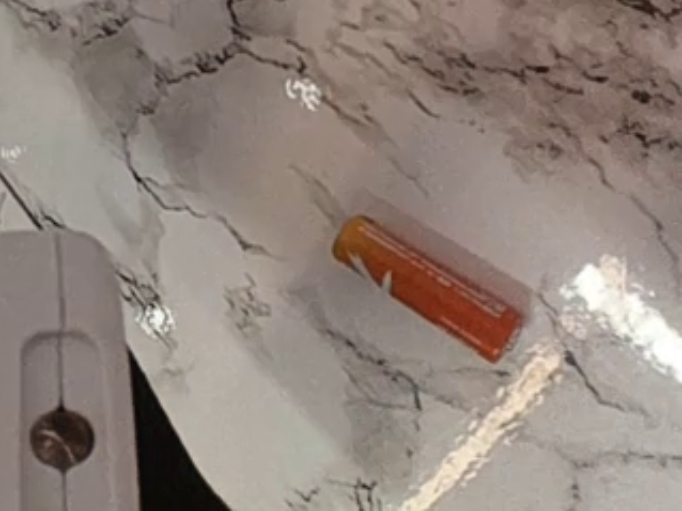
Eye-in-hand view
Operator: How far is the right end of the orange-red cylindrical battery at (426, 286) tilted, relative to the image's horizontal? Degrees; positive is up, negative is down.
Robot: -33
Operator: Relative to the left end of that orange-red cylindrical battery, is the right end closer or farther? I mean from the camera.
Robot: Closer.
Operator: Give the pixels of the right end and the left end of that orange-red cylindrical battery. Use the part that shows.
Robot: (513, 341) and (340, 230)
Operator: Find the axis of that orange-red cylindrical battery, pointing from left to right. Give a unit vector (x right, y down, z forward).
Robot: [0.78, 0.52, -0.36]
